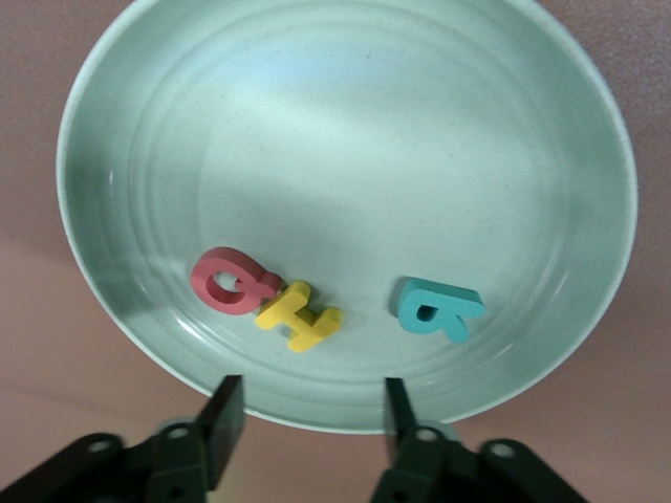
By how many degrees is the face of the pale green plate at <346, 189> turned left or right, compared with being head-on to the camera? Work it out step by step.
Normal (right, down, forward): (-0.10, 0.55, -0.83)
Result: left by 5°
